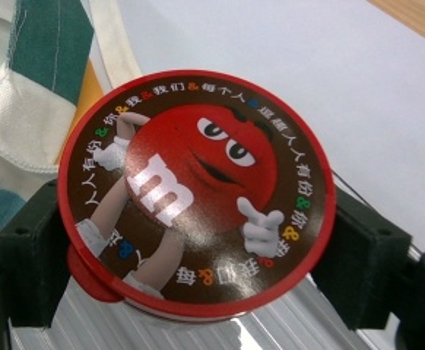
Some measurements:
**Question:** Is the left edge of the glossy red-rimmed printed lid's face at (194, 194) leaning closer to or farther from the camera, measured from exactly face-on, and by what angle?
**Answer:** closer by 8°

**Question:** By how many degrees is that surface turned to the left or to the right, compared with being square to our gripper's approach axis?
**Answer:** right by 1°

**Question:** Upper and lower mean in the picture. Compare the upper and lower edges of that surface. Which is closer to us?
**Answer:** lower

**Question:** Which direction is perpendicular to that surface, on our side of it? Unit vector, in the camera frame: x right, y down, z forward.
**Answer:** (0.17, -0.43, -0.89)

